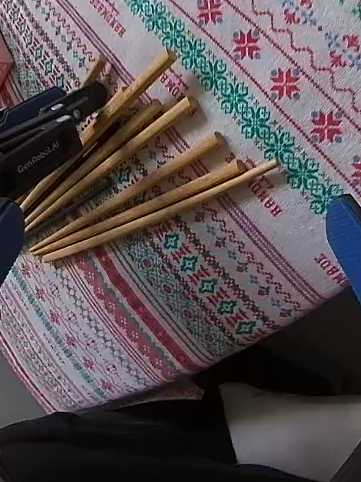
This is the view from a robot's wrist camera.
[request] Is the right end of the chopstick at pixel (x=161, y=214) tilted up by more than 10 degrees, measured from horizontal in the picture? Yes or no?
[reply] Yes.
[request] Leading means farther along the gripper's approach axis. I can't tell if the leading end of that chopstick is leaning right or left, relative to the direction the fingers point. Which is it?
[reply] Left.
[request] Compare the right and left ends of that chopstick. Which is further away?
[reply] The left end.
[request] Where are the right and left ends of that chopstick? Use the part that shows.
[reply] (x=277, y=162) and (x=43, y=259)
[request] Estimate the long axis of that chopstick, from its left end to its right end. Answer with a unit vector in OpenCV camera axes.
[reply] [0.74, -0.27, -0.61]
